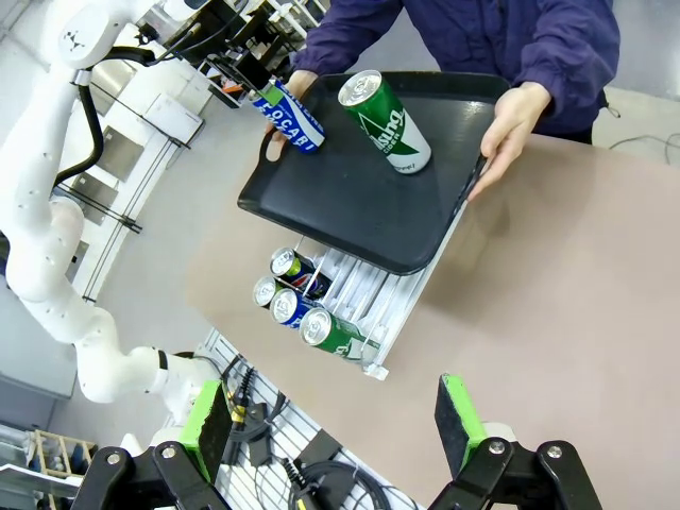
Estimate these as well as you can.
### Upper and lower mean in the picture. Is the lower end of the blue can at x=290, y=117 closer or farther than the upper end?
farther

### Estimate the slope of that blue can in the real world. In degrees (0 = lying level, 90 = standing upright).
84°

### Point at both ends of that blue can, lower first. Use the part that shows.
x=319, y=147 and x=261, y=88

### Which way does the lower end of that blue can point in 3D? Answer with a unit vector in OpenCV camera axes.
x=0.49, y=0.36, z=0.79

